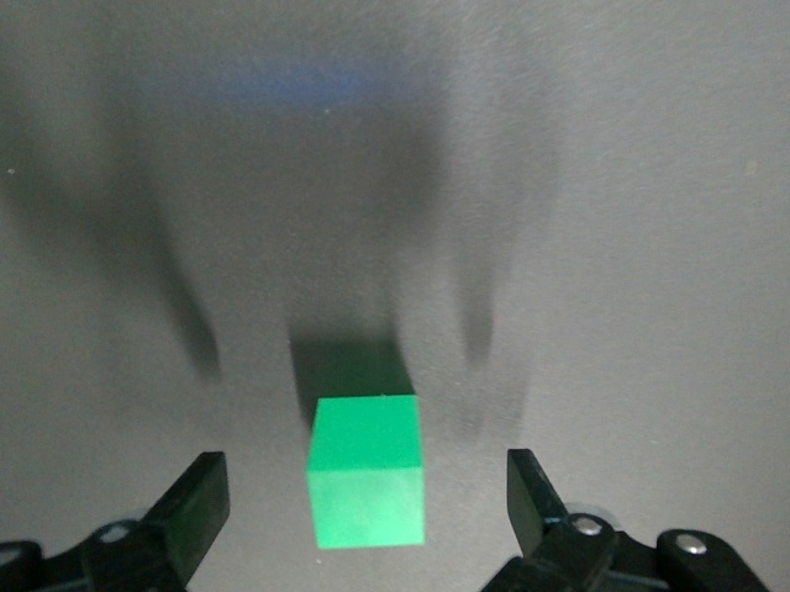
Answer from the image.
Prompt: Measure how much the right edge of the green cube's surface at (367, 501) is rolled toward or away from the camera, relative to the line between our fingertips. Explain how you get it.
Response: Normal (right, down, forward): (0.03, 0.36, -0.93)
Line between the fingertips: (1.00, -0.02, -0.01)
Result: Away from the camera by 2 degrees.

